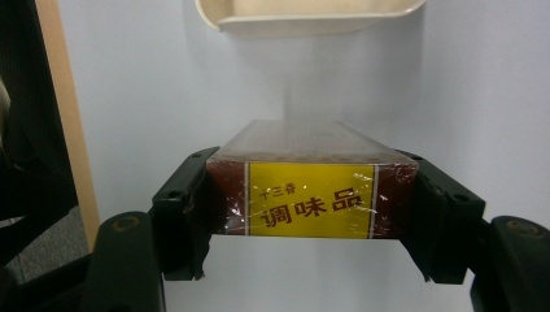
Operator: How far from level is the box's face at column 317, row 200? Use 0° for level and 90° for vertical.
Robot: 2°.
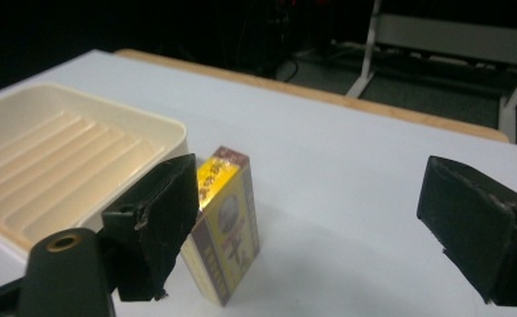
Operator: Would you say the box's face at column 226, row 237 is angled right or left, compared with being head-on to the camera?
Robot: Right.
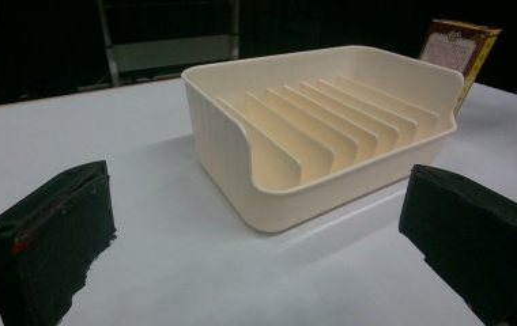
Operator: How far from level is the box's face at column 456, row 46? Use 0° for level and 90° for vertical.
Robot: 82°.
